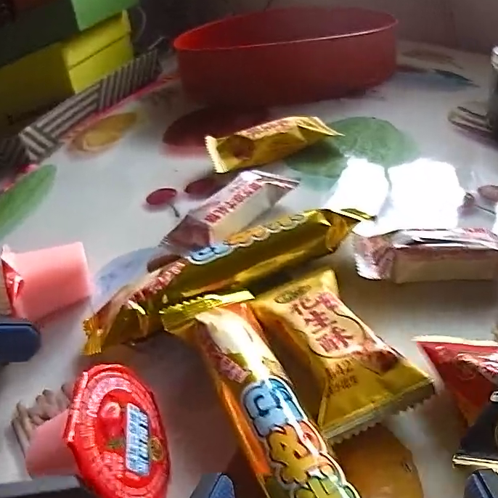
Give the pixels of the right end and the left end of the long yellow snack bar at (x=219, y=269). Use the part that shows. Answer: (x=367, y=213) and (x=76, y=336)
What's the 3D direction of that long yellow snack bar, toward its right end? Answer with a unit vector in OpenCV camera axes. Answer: [0.91, -0.36, 0.23]
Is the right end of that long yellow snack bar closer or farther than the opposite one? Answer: Farther
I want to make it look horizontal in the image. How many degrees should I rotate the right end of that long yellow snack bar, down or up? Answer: Turn it 23 deg down
